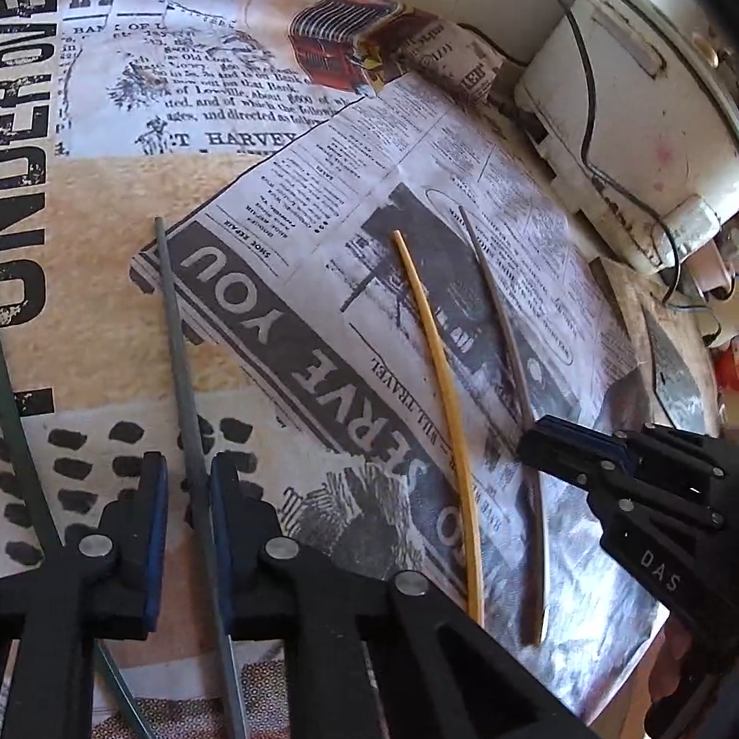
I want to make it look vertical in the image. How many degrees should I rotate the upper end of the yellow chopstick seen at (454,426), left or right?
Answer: Turn it right by 11 degrees.
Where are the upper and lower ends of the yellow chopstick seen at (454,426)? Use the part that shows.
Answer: (395,230) and (475,628)
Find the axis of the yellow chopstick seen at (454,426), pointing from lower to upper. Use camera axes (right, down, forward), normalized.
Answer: [-0.23, -0.95, 0.22]
